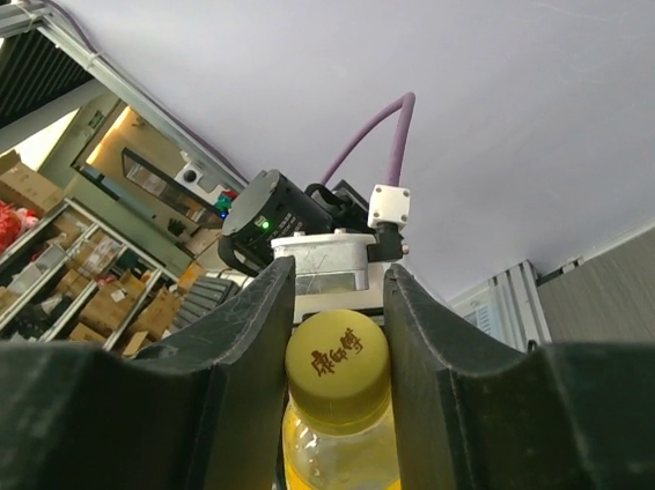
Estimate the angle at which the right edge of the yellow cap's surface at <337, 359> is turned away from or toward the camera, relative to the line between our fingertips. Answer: toward the camera by 2°
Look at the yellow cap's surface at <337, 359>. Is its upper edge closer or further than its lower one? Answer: further
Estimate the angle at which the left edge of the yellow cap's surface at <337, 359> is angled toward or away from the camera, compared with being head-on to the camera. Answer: away from the camera by 3°
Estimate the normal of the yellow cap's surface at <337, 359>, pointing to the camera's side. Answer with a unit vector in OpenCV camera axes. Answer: (-0.06, -0.56, -0.83)
